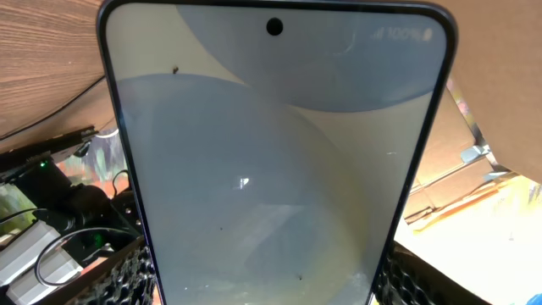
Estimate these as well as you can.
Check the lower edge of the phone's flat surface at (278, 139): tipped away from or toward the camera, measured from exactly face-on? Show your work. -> Normal (right, down, forward): (-0.03, 0.44, -0.90)
Result: Away.
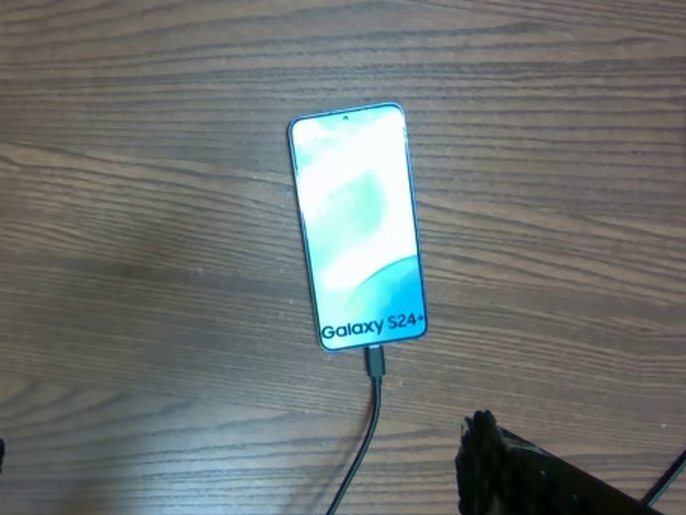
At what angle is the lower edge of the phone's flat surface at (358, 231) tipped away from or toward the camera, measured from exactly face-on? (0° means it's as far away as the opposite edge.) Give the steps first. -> Normal (right, down, forward): (0.19, 0.10, -0.98)
Result: Away by 3°.
